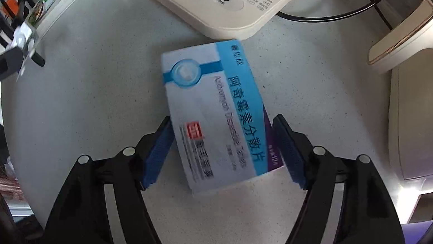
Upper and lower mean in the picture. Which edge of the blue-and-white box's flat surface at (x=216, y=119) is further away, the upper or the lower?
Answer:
The upper edge
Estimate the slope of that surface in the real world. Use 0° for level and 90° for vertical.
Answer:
1 degree
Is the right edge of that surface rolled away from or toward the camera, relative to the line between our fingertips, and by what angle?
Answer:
4 degrees away from the camera
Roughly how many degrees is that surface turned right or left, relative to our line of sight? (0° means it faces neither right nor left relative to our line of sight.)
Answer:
2 degrees right
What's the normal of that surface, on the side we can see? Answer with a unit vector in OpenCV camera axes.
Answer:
[0.03, -0.15, -0.99]
